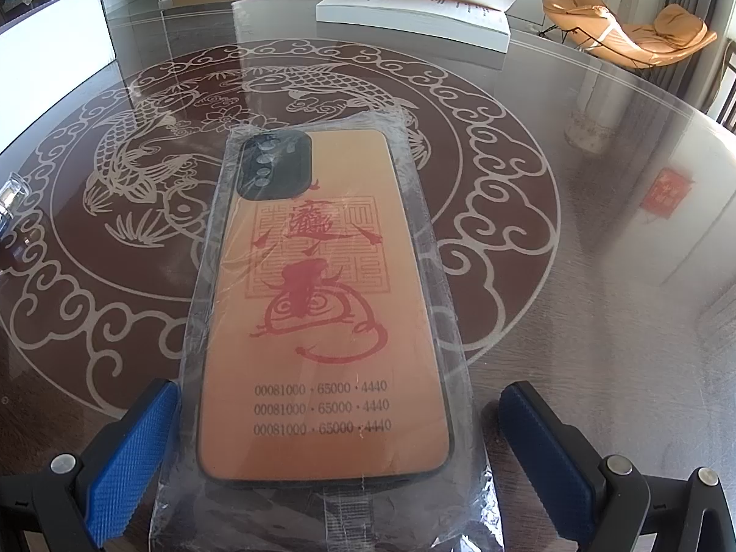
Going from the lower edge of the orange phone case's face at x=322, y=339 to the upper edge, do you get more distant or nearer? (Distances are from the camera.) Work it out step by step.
Normal (right, down, forward): [0.05, -0.58, -0.81]
Result: More distant

